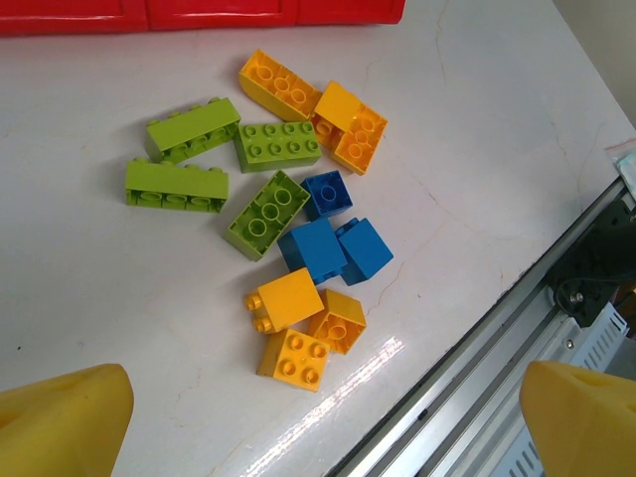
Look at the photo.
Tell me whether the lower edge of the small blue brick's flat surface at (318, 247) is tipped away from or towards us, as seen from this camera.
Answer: Towards
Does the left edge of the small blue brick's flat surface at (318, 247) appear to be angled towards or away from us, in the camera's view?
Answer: Towards
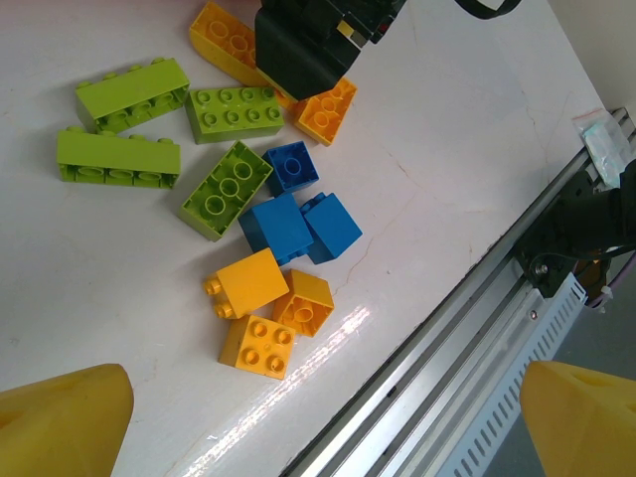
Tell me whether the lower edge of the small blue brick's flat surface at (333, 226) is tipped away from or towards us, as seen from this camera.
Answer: Towards
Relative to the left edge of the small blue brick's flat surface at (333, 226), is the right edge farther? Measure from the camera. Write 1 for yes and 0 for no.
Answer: 1
